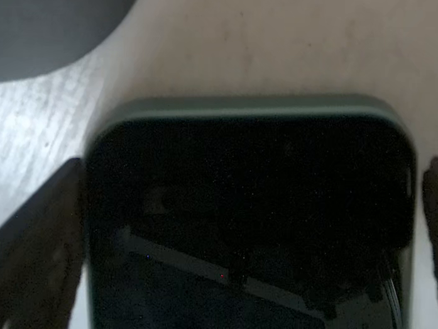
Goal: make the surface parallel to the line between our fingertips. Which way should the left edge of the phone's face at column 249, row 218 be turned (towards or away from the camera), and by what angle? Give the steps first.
Normal (right, down, forward): [0.01, 0.49, -0.87]
Line between the fingertips: [1.00, 0.02, -0.07]
Result: Turn it 5° away from the camera
